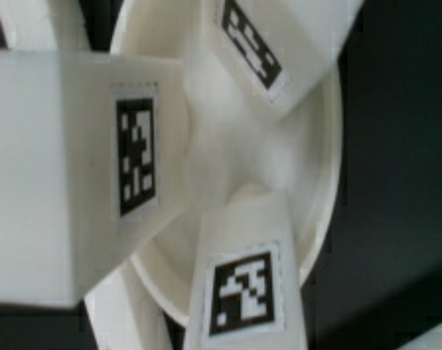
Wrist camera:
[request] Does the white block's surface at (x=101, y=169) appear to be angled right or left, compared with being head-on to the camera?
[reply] right
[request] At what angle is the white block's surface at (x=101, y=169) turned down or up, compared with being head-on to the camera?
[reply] 4° down
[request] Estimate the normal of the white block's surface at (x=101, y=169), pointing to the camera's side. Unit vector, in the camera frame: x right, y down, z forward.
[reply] (0.96, 0.06, -0.28)
